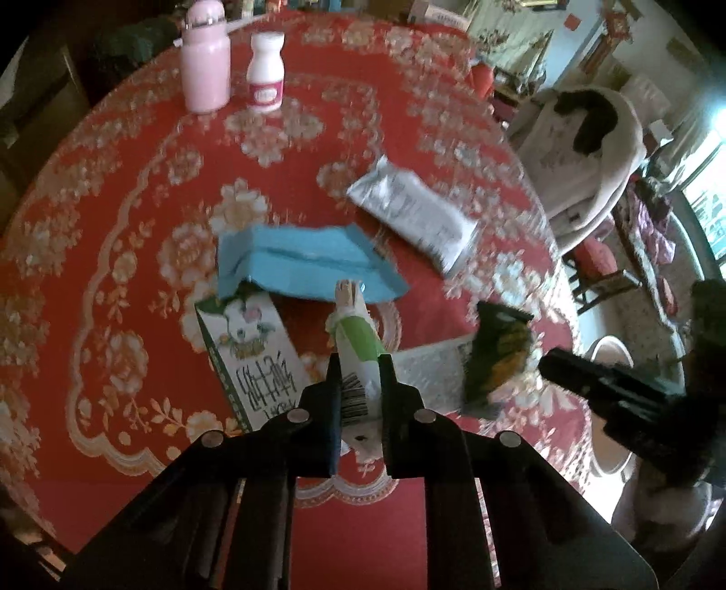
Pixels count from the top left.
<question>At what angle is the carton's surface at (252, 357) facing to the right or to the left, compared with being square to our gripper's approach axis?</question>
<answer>16 deg right</answer>
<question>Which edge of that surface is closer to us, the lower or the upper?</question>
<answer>lower</answer>
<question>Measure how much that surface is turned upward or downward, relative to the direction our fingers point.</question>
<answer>41 deg up</answer>
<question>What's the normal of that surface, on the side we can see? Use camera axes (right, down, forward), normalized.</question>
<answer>x=0.24, y=-0.43, z=-0.87</answer>
